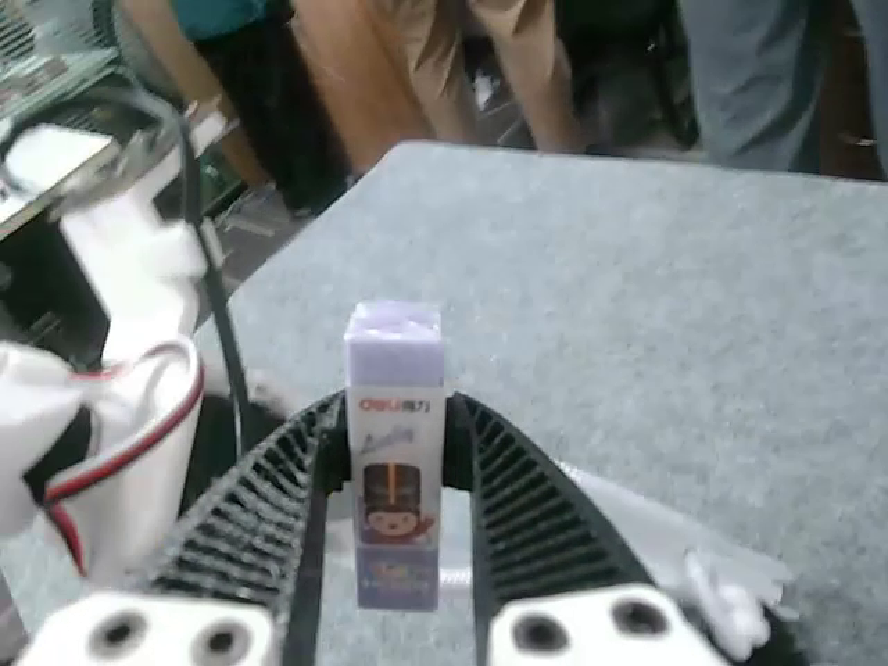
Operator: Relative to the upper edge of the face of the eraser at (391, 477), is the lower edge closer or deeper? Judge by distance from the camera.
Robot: Deeper
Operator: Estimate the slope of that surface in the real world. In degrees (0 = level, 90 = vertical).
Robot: 71°
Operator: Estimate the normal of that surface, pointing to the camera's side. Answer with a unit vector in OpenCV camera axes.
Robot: [0.01, 0.40, -0.92]
